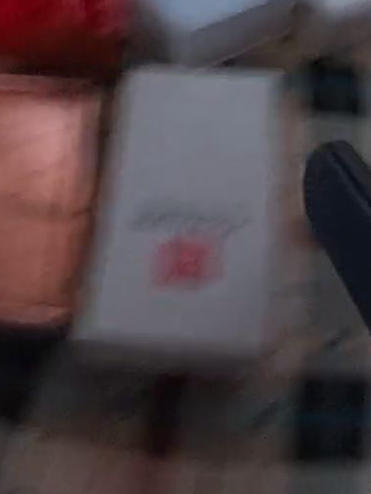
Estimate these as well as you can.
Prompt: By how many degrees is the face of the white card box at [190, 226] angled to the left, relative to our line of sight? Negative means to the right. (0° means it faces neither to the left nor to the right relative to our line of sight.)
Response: -7

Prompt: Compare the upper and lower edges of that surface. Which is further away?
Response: upper

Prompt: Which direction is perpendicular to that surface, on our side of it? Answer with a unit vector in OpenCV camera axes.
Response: [0.10, -0.38, -0.92]

